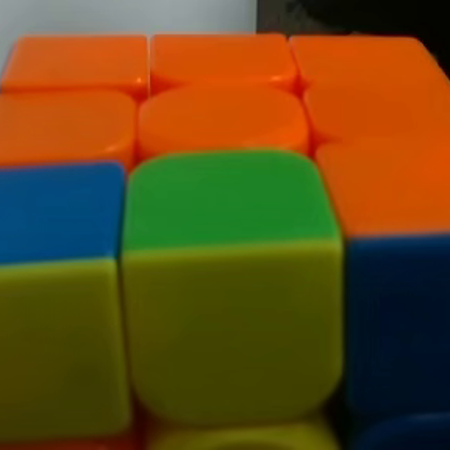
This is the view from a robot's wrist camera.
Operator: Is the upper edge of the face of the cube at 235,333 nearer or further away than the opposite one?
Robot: nearer
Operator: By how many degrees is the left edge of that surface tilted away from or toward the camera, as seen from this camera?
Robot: 4 degrees toward
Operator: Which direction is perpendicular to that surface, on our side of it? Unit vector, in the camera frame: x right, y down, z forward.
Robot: (0.05, 0.50, -0.86)
